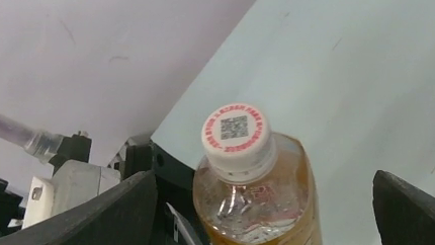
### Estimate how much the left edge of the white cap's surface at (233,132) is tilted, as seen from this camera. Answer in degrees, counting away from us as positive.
14

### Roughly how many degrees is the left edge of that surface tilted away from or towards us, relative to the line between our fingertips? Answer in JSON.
{"direction": "away", "degrees": 7}

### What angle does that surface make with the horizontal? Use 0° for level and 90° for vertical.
28°

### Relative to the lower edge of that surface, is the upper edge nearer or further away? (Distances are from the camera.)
further away

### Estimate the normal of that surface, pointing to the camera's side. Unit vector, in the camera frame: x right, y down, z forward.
x=-0.23, y=-0.55, z=-0.80

